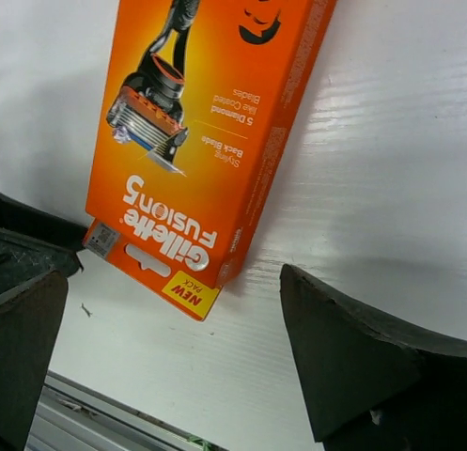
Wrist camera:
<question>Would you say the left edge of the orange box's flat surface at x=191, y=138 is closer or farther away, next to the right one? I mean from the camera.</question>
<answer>farther away</answer>
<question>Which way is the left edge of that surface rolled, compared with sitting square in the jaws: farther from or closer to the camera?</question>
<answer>farther from the camera</answer>
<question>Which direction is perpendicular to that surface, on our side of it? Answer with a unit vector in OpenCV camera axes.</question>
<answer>[-0.48, 0.20, -0.85]</answer>
